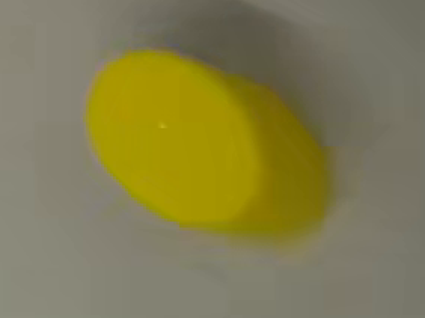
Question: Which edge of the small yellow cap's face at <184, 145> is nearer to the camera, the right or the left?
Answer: right

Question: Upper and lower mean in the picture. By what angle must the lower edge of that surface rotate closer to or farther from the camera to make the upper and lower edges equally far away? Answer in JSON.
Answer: {"turn": "farther", "degrees": 2}

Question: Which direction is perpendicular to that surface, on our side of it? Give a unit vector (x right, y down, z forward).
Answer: (-0.32, -0.03, -0.95)

